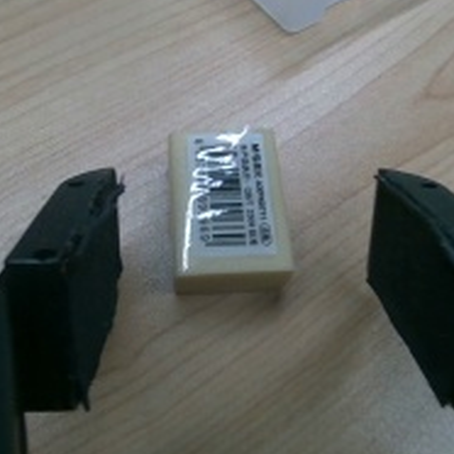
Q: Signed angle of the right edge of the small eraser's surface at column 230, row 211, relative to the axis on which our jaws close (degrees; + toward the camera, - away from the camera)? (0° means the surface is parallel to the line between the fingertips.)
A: -2
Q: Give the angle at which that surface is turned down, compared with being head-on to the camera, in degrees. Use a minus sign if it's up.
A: -23
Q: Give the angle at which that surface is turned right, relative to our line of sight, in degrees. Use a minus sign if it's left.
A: 6
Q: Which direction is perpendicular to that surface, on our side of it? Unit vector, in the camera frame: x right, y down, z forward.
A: (0.08, -0.36, -0.93)
